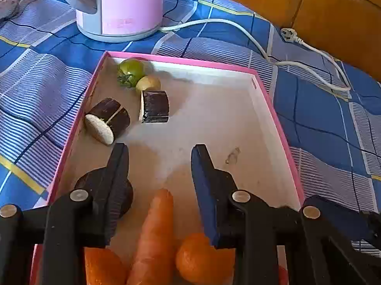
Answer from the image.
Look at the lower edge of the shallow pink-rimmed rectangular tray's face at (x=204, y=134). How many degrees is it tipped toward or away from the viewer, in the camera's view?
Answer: Toward the viewer by 39 degrees.
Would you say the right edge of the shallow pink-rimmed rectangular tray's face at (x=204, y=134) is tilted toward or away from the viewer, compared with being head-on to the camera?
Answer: Away from the viewer.
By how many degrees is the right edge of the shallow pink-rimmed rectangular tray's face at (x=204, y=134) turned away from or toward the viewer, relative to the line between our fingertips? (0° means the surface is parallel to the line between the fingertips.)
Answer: Away from the viewer by 5 degrees.
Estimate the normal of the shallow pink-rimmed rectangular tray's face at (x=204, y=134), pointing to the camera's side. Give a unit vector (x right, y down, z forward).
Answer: [0.21, -0.58, -0.79]
